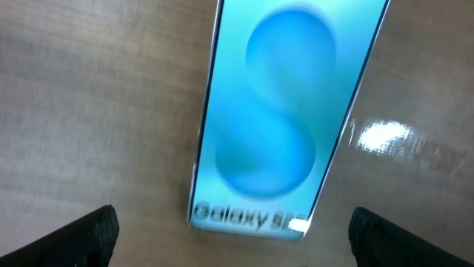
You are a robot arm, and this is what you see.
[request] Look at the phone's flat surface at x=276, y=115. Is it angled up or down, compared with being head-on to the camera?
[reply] Down.
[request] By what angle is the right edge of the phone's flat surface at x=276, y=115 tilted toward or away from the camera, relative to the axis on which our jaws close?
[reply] Away from the camera by 2 degrees.
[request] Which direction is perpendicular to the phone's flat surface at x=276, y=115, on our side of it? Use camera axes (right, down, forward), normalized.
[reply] x=0.03, y=0.35, z=-0.94
